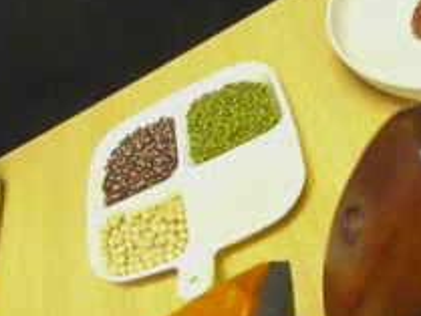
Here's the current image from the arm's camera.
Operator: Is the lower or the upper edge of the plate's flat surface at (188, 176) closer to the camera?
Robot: Lower
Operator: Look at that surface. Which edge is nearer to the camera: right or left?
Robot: Right
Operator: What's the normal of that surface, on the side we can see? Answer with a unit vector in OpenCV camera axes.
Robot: (-0.56, -0.55, -0.62)
